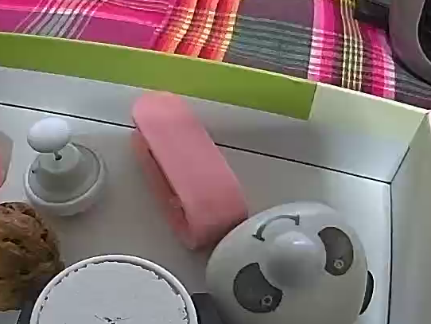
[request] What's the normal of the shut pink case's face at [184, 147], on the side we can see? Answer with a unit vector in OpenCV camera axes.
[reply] [0.11, -0.53, -0.84]
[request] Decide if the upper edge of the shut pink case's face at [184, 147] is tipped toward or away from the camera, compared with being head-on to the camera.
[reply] Away
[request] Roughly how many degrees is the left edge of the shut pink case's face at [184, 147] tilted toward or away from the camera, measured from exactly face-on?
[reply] Toward by 4°
